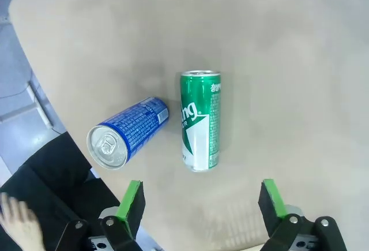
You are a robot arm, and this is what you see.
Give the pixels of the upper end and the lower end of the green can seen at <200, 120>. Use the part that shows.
<201, 70> and <197, 171>
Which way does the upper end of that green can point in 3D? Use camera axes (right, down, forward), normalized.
[0.01, -0.95, -0.33]
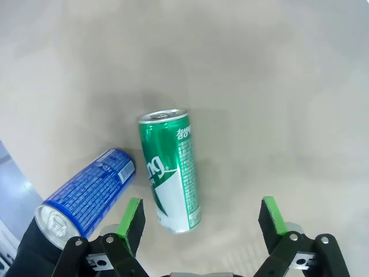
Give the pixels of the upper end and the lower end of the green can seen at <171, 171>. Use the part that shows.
<159, 111> and <183, 231>
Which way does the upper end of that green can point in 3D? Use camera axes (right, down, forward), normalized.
[-0.15, -0.95, -0.27]
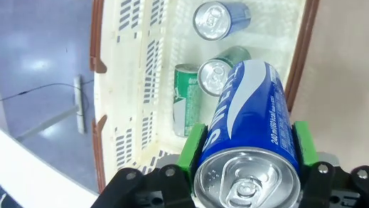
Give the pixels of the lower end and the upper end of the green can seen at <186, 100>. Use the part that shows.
<183, 136> and <189, 64>
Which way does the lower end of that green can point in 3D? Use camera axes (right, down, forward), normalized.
[-0.07, 0.92, 0.40]
